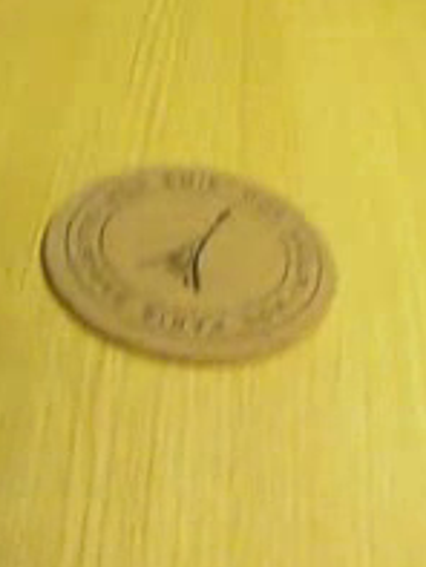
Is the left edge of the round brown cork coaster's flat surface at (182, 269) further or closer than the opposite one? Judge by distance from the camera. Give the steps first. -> Normal (right, down, forward): [0.20, -0.67, -0.71]
Result: closer
